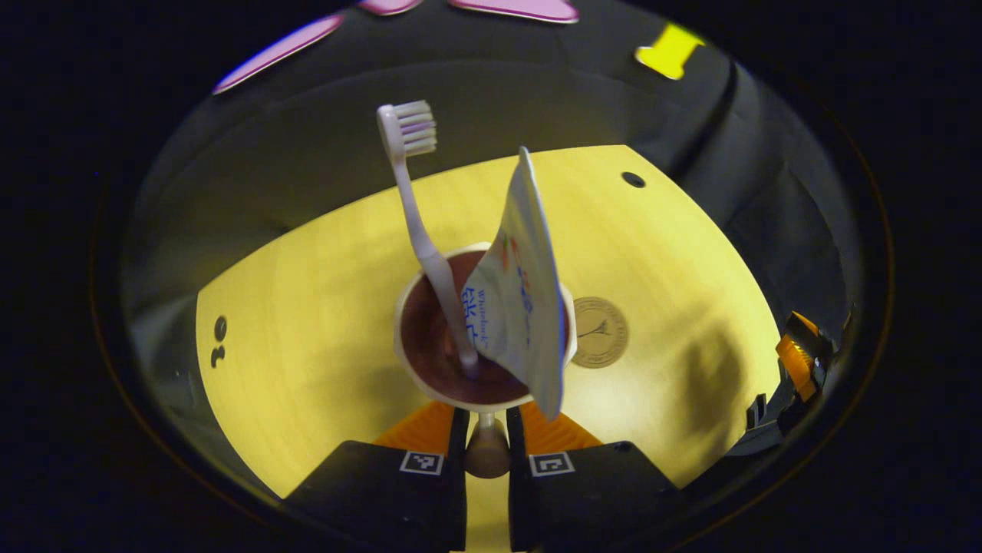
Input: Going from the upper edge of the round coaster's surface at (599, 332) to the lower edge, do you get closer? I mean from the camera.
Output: yes
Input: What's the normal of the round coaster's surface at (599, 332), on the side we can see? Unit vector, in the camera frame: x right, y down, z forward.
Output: (0.03, -0.43, -0.90)
